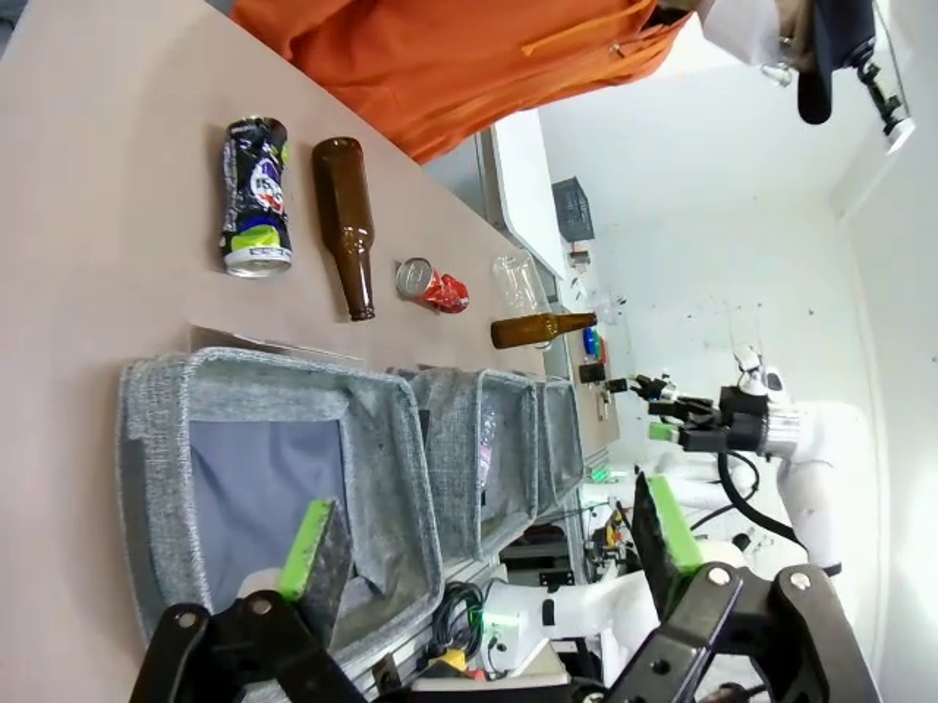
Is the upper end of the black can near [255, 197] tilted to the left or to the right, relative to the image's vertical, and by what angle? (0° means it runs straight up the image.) 0°
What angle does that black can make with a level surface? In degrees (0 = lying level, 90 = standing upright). 1°
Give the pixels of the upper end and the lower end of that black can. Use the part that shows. [256, 117] and [257, 276]
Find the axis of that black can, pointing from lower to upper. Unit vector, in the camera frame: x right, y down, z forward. (-0.11, -0.99, 0.06)
